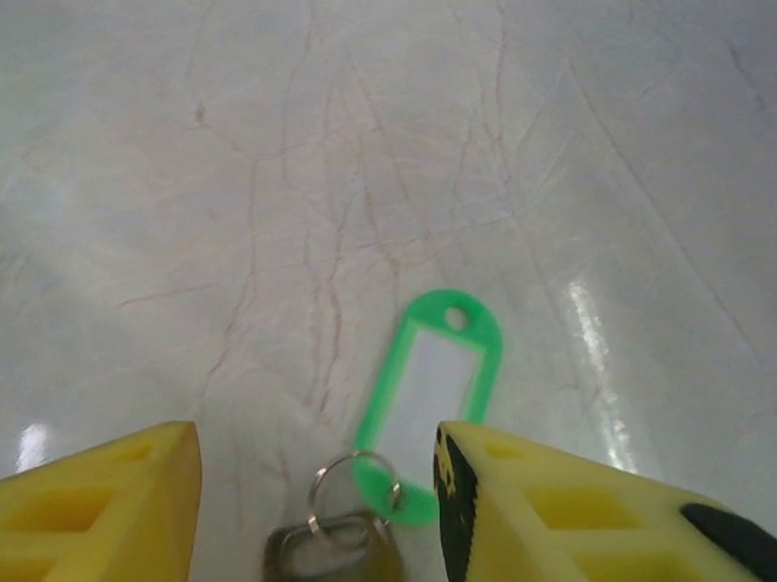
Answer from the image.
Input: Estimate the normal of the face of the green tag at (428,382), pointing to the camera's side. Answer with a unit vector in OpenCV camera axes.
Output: (0.22, -0.33, -0.92)
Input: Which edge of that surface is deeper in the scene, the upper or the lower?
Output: Upper
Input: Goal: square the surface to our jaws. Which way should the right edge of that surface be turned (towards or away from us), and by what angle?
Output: Turn it towards us by 6 deg
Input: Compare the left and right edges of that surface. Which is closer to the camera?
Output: Left
